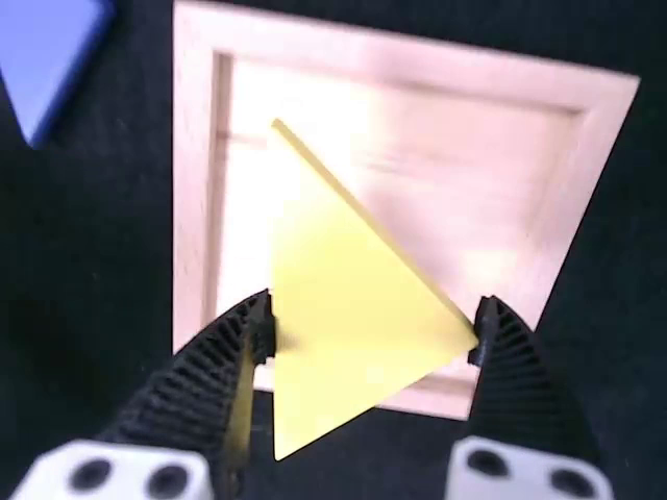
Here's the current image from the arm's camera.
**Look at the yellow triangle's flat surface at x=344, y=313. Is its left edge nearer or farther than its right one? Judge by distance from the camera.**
farther

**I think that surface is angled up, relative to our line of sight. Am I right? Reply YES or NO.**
NO

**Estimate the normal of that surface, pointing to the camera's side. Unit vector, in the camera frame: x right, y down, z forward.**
x=-0.21, y=0.41, z=-0.89

